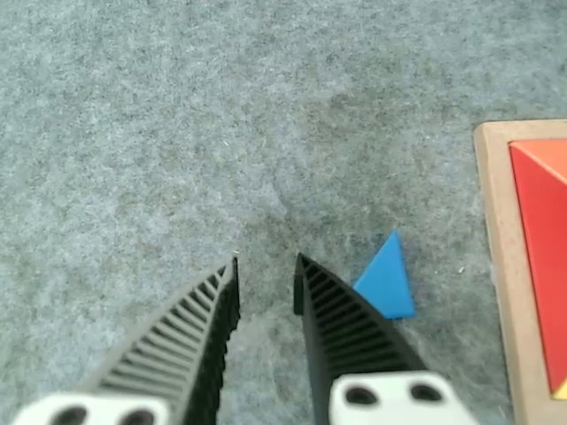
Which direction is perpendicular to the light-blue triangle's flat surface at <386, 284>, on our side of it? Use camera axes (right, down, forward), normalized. [-0.10, -0.31, -0.95]
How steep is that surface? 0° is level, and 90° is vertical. 1°
